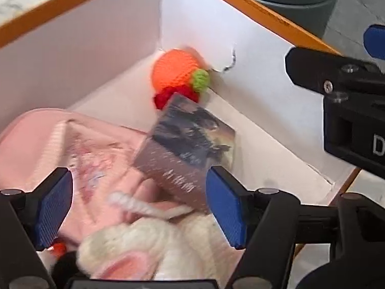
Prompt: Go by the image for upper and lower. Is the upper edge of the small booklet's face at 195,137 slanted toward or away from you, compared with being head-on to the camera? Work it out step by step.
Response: Normal (right, down, forward): [0.52, -0.70, -0.49]
Result: away from me

